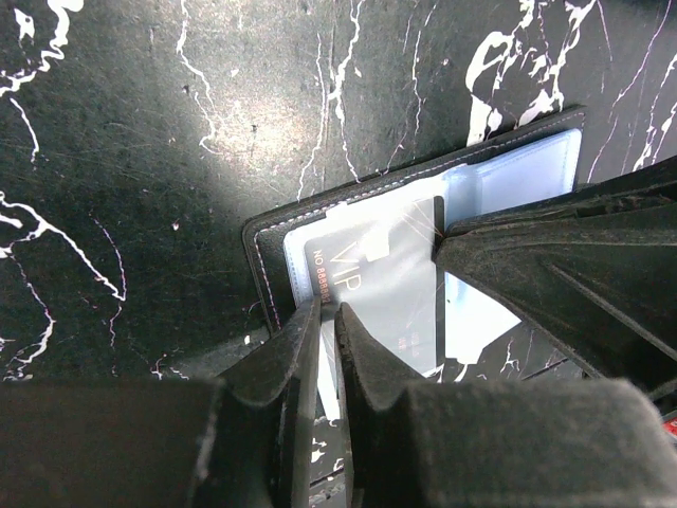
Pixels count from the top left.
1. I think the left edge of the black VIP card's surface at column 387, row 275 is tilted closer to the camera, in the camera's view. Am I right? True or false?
True.
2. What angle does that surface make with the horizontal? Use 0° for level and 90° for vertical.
6°.
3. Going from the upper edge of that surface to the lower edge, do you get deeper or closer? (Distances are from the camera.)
Deeper.
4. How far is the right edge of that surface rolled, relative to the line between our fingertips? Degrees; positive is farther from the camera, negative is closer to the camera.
26
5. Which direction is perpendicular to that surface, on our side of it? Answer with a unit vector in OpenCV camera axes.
[0.44, 0.40, -0.80]
